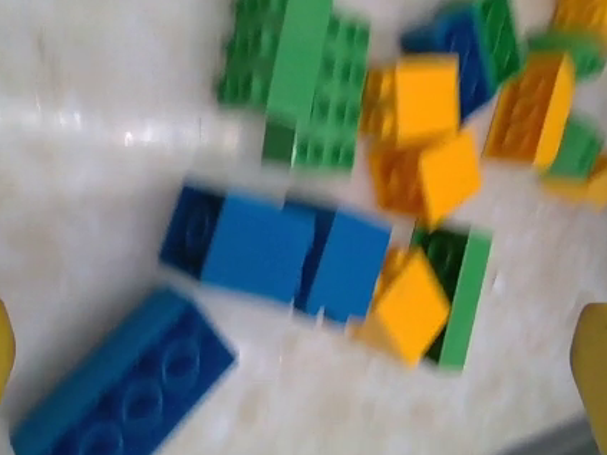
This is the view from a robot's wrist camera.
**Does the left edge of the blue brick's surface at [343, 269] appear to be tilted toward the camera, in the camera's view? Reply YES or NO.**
YES

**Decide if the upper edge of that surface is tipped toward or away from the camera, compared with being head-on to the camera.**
toward

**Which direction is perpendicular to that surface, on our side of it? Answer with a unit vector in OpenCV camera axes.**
[0.59, 0.20, -0.78]

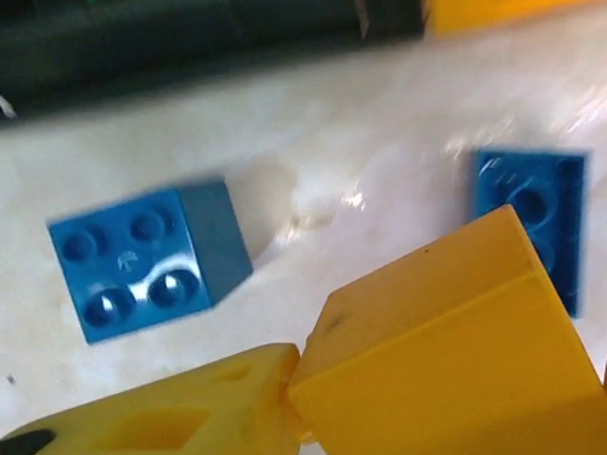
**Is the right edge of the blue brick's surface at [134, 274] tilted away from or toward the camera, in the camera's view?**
toward

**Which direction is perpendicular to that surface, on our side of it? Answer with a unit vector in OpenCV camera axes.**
[-0.14, 0.16, -0.98]

